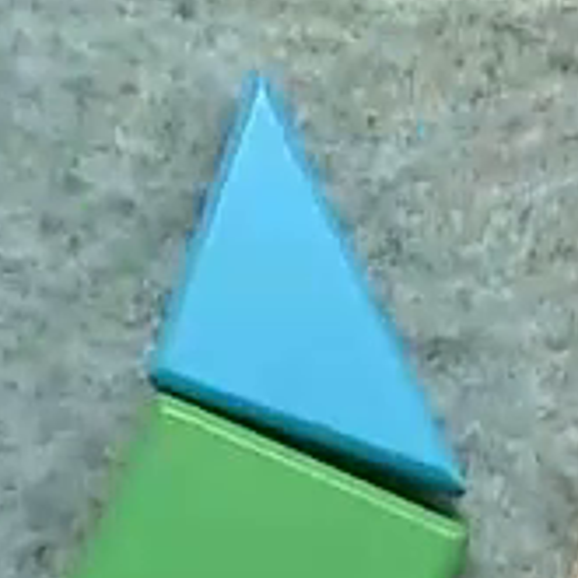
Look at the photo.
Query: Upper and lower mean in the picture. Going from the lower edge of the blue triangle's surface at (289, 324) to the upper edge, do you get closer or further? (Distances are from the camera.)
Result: Further
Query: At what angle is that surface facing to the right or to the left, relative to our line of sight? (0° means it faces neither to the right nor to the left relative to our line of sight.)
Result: To the left by 1°
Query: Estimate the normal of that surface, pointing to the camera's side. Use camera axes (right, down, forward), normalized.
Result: [-0.01, -0.27, -0.96]
